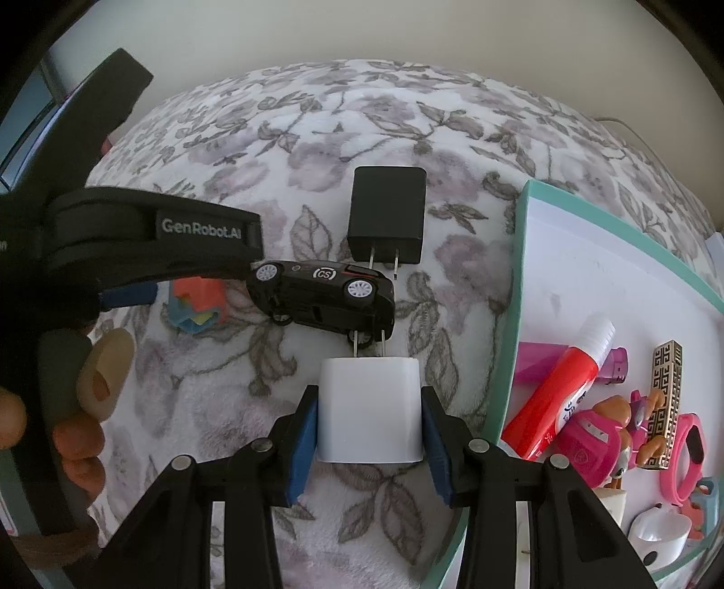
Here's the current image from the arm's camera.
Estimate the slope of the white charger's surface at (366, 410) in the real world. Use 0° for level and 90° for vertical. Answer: 2 degrees
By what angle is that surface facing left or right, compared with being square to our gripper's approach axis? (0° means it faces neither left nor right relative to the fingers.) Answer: 4 degrees left
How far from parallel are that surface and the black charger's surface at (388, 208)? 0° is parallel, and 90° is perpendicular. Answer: 5 degrees
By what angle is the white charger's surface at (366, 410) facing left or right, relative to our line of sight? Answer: 3 degrees left
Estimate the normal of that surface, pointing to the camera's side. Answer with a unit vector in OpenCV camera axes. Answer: (-0.07, -0.43, -0.90)
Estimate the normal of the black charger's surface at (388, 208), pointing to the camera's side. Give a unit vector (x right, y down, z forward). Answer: (-0.10, -0.35, -0.93)
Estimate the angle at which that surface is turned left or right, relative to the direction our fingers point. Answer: 6 degrees left
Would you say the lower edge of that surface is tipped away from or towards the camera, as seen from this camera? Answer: towards
